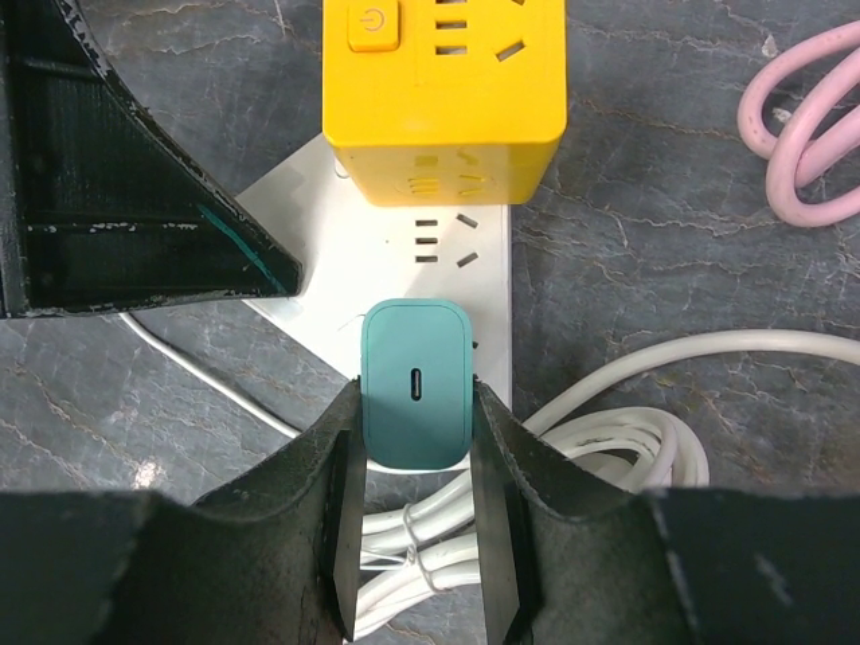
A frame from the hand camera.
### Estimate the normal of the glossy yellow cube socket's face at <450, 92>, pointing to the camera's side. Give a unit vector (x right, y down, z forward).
(-0.05, -0.01, -1.00)

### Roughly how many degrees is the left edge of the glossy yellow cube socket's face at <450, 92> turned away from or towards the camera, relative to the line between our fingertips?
3° away from the camera

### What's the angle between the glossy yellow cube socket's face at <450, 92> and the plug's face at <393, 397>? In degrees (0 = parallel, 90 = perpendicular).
3°

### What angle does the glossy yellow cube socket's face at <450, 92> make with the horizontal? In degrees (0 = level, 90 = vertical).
15°

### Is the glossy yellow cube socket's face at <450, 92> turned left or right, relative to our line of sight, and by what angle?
1° left

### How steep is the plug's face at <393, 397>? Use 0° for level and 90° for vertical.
16°

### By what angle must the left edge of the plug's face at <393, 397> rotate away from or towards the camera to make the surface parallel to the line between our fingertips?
turn it 2° towards the camera

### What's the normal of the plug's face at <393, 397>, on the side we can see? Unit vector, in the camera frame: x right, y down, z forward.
(-0.03, 0.04, -1.00)

